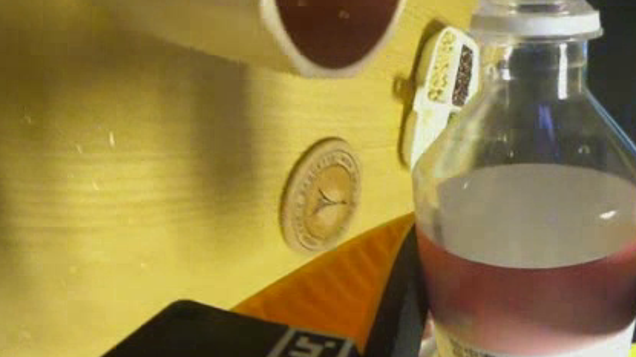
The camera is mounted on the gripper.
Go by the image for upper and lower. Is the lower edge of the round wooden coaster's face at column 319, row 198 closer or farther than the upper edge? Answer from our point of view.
farther
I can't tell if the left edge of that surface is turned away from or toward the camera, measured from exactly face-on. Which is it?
toward
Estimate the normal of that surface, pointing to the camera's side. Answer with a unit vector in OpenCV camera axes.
(0.80, 0.17, -0.57)
